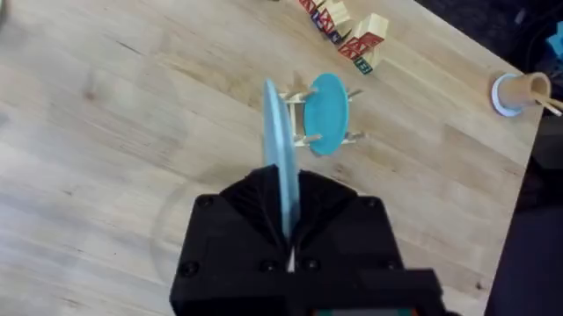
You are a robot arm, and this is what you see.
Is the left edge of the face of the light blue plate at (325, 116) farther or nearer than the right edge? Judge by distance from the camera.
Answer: Farther.
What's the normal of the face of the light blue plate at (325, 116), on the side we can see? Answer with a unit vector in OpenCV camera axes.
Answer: (-0.91, -0.01, -0.41)
